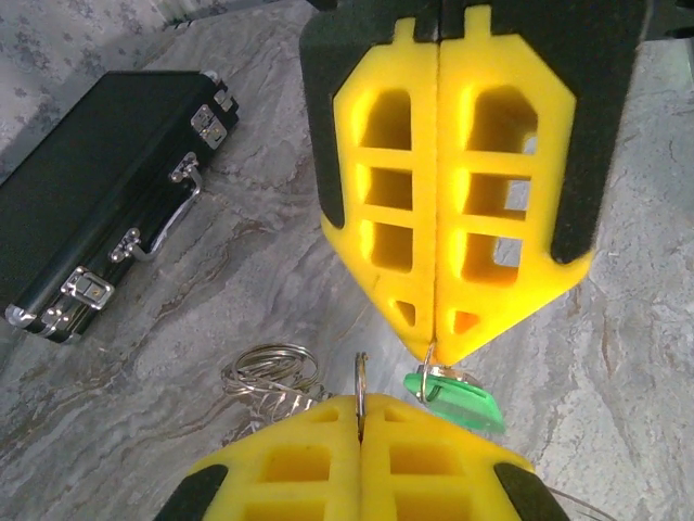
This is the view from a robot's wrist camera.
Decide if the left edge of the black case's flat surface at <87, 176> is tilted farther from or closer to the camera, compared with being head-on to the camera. Farther from the camera.
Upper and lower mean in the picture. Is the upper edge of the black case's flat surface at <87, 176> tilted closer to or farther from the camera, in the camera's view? Farther from the camera.
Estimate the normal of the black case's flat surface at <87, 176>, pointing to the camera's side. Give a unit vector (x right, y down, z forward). x=-0.32, y=-0.50, z=-0.80
